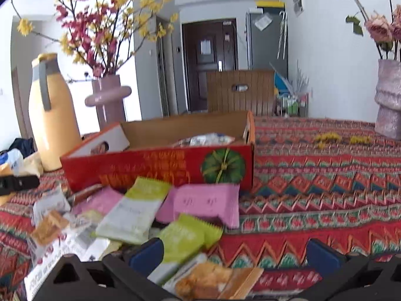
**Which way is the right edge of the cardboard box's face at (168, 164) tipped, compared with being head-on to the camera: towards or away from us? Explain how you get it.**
Normal (right, down, forward): [-0.18, 0.38, -0.91]
Result: Towards

